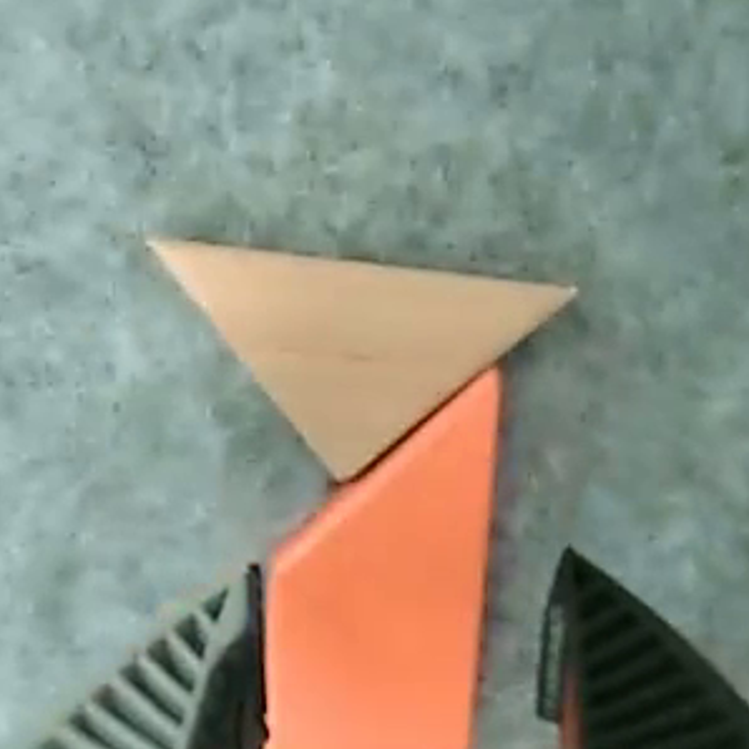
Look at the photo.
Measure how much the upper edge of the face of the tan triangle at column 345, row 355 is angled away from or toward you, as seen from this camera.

toward by 4°

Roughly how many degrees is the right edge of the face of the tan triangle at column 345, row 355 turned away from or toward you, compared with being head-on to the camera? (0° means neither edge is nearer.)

0°

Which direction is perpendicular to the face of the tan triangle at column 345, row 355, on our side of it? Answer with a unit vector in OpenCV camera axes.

(0.02, 0.09, -1.00)

